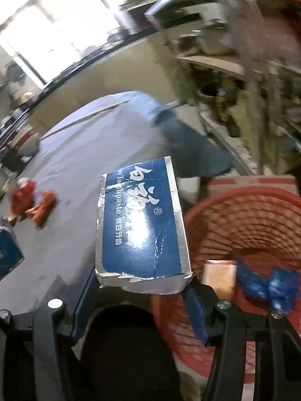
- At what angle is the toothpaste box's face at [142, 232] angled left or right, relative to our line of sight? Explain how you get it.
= Normal (right, down, forward): [-0.19, -0.55, -0.82]
Result: 14° left
